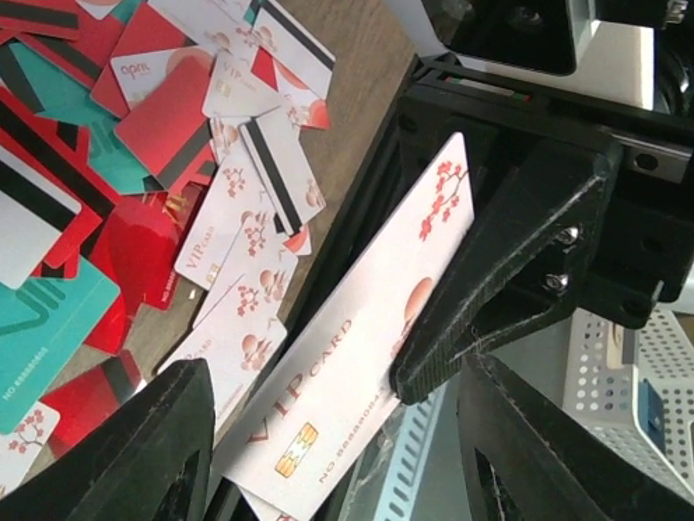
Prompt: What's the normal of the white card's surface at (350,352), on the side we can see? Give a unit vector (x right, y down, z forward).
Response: (0.76, 0.38, -0.53)

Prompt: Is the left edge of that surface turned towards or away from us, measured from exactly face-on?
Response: towards

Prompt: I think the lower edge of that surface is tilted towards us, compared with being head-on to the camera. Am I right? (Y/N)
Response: N

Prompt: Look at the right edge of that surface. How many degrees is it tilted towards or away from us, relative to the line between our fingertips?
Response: 48° away

